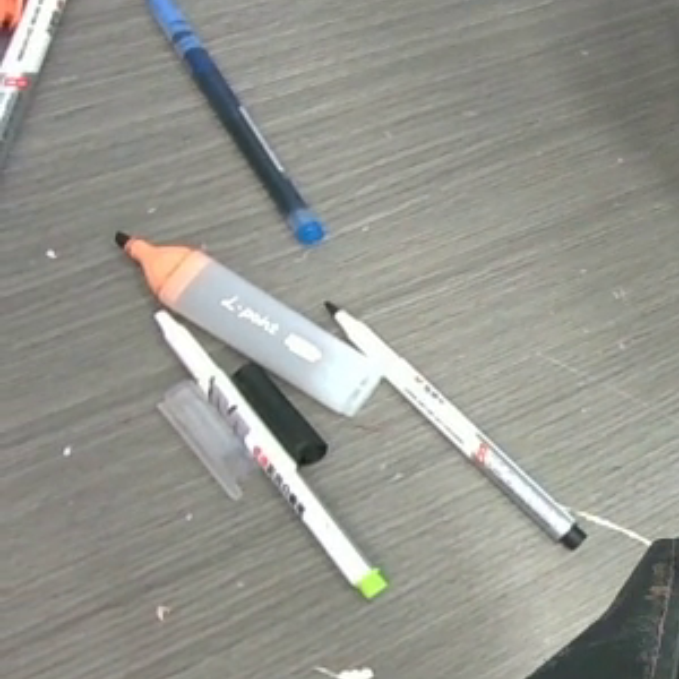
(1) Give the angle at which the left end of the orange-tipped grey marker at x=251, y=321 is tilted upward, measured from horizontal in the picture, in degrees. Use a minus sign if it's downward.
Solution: 33
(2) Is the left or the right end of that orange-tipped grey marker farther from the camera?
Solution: left
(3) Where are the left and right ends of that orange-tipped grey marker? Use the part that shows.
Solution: x=117, y=235 and x=369, y=397
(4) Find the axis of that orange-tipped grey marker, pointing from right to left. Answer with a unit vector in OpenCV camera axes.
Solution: [-0.80, -0.55, 0.25]
